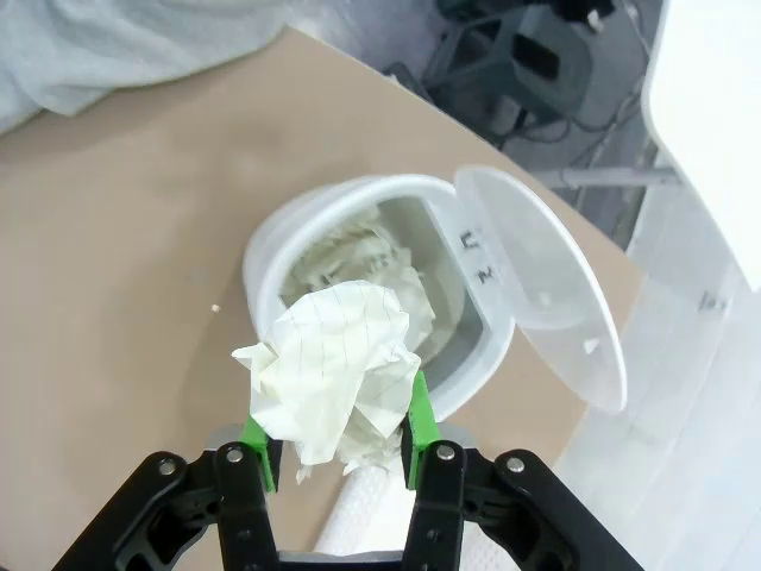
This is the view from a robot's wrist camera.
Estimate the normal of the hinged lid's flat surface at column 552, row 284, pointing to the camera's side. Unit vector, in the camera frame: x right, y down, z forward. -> [-0.87, 0.49, 0.01]
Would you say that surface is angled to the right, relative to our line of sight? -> No
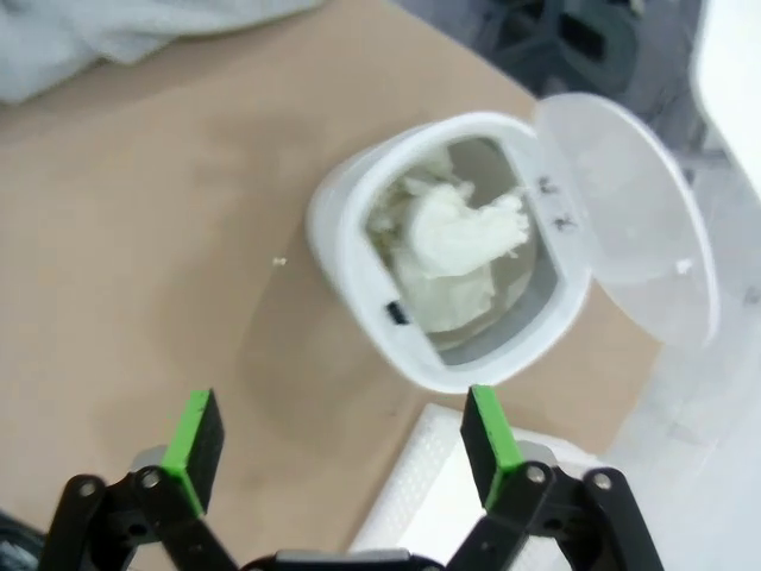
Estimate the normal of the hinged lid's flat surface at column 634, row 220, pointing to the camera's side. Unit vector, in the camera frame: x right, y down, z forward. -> [-0.87, 0.47, 0.13]
